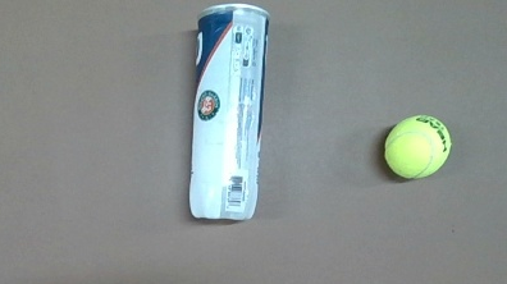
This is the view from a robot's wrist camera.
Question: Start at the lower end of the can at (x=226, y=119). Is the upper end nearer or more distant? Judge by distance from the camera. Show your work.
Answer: Ends: upper (x=232, y=4); lower (x=221, y=219)
Axis, lower to upper (right, down, forward): [0.04, -0.99, 0.10]
Result: more distant

